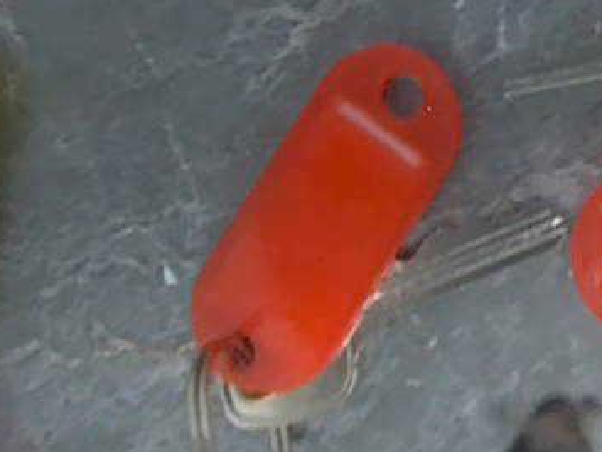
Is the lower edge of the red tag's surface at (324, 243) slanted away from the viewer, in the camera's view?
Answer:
yes
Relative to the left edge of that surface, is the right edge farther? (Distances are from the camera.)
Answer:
no
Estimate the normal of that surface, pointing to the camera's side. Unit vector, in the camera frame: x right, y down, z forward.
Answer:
x=-0.37, y=0.20, z=-0.91
